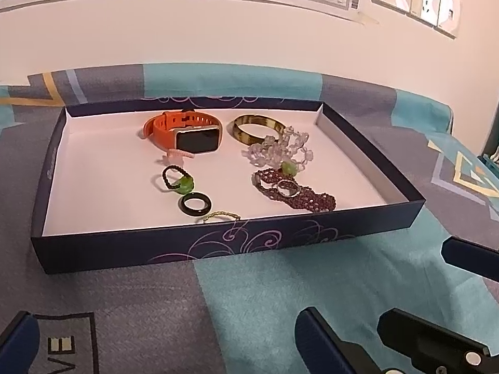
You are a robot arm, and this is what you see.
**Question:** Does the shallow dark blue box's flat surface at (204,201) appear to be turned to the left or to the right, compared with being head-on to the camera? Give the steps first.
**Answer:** Normal (right, down, forward): (0.20, -0.78, -0.59)
Result: Right.

